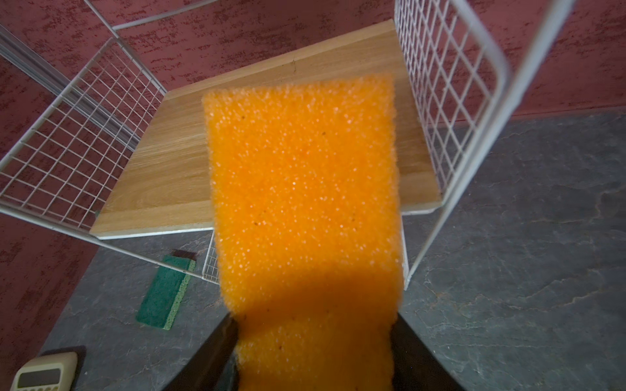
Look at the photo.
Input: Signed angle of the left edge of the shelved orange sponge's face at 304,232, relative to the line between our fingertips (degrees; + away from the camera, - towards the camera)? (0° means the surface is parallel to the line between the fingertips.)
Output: 5
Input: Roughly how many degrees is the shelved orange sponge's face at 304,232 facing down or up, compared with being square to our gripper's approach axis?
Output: 27° up.
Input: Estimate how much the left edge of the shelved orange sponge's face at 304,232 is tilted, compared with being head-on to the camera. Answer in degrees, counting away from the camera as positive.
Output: 5
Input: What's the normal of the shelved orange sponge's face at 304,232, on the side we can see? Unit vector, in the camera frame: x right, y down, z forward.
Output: (-0.05, 0.02, -1.00)
